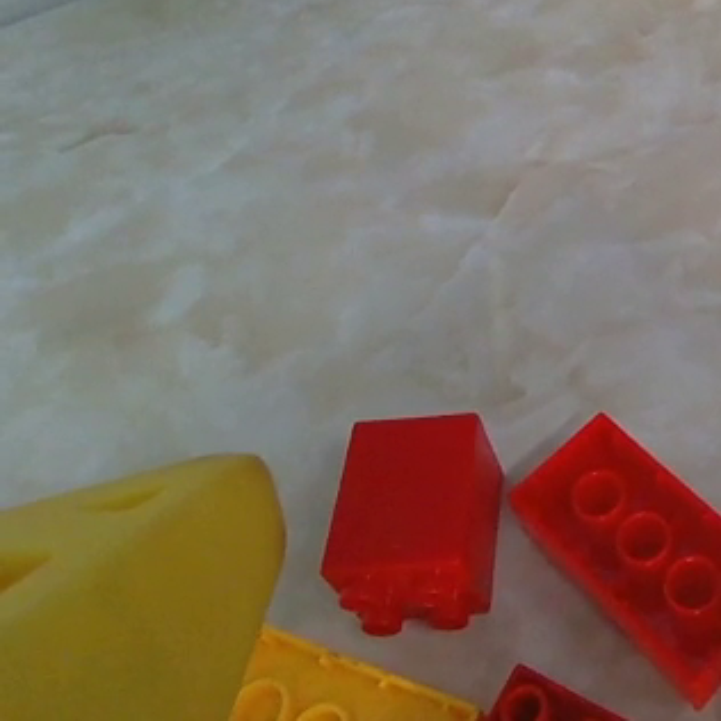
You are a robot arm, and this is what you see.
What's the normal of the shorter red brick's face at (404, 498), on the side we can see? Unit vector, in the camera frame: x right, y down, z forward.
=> x=-0.31, y=-0.56, z=-0.77
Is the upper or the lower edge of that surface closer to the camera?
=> lower
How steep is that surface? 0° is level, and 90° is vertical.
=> 0 degrees
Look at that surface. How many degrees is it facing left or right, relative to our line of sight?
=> 19 degrees left
